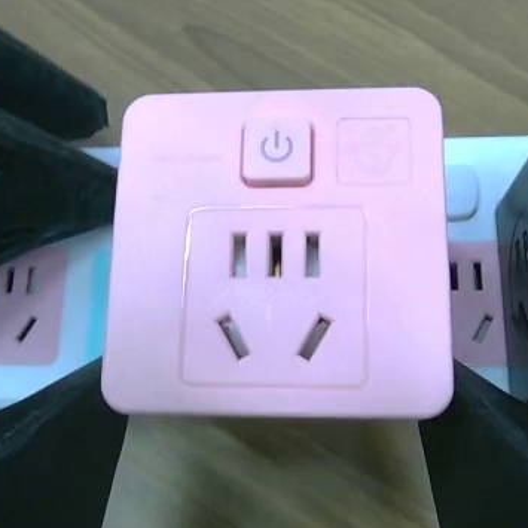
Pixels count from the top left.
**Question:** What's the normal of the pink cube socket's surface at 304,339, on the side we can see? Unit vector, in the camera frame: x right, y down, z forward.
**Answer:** x=-0.15, y=-0.25, z=-0.96

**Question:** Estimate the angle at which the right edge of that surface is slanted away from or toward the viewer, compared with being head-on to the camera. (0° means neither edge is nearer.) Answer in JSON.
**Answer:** {"direction": "toward", "degrees": 5}

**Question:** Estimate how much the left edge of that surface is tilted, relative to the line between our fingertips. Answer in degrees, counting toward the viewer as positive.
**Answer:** -5

